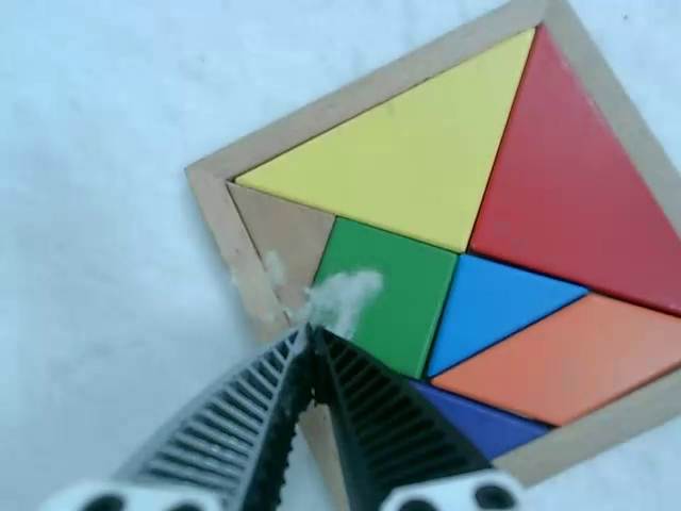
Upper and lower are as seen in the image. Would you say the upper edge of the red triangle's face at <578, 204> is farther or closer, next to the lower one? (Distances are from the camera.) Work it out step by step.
Normal (right, down, forward): x=-0.12, y=-0.18, z=-0.98
Result: Farther

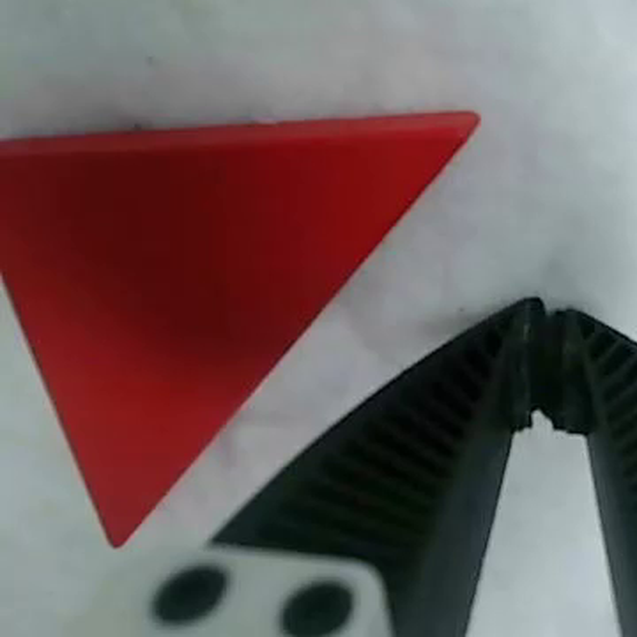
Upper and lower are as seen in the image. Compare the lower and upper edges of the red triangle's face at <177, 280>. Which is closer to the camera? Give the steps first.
Normal (right, down, forward): x=-0.28, y=0.53, z=-0.80
Result: The upper edge

